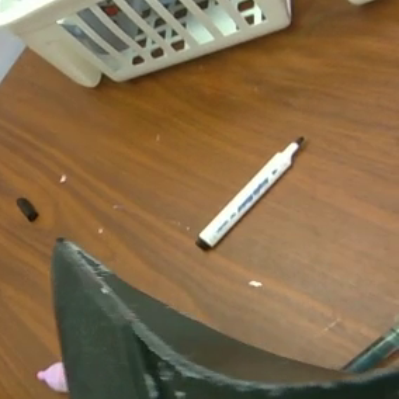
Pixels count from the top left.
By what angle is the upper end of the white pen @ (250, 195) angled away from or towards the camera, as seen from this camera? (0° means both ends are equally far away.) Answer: Away by 8°.
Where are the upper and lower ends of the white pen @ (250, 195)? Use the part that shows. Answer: (303, 139) and (200, 247)
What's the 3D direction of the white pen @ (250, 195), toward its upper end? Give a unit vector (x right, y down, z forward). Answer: x=0.65, y=-0.75, z=0.08
